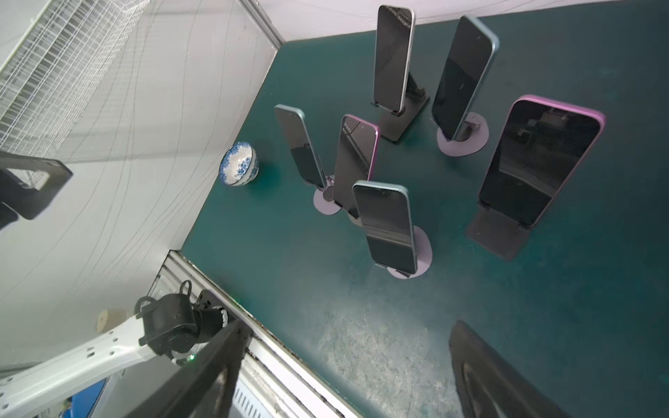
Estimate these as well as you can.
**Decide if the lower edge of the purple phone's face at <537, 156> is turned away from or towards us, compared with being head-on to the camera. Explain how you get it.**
Normal (right, down, forward): (-0.74, 0.59, -0.31)
Result: Away

